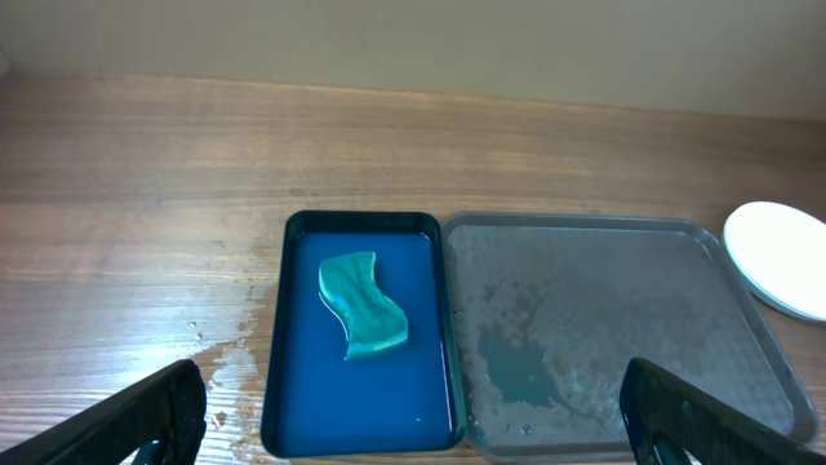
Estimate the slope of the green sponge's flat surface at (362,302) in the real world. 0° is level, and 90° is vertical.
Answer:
4 degrees
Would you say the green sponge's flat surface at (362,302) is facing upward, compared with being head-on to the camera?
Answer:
Yes
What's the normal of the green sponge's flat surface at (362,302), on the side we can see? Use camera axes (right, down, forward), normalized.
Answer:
[0.10, -0.53, -0.84]
